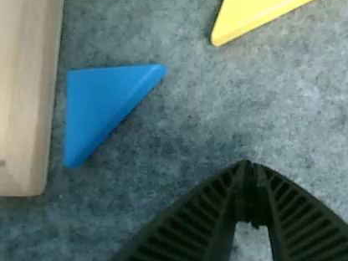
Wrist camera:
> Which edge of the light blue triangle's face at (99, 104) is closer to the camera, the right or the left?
right
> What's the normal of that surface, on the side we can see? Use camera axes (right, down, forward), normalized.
(-0.26, -0.07, -0.96)
